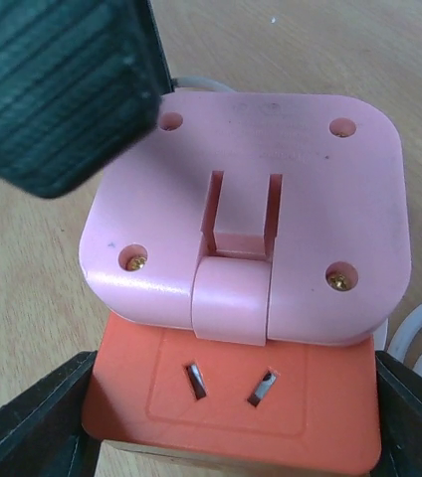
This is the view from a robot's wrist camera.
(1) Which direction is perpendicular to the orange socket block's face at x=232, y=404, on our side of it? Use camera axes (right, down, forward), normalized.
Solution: [-0.13, -0.44, -0.89]
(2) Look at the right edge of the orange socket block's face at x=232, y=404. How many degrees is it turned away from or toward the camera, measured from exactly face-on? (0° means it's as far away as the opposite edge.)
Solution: Toward by 5°.
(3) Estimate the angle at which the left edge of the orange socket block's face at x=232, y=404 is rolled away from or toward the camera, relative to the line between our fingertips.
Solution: Away by 5°.
